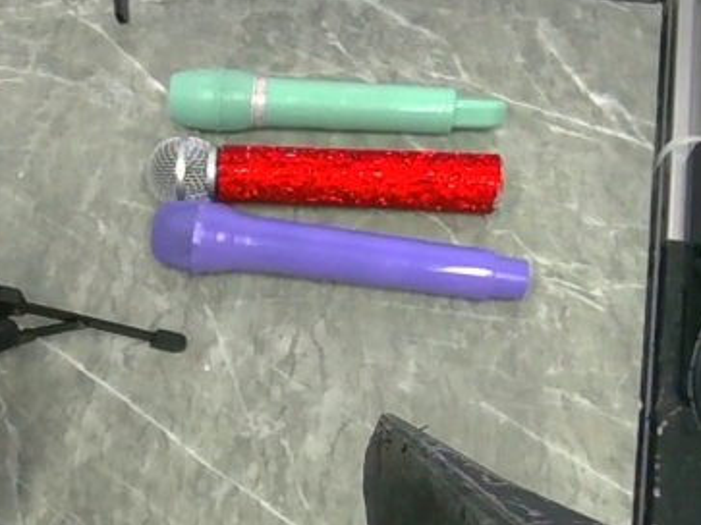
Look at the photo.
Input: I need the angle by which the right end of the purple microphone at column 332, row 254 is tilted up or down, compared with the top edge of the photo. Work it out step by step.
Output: Ends: right column 528, row 278; left column 151, row 232
Result: Down by 7 deg
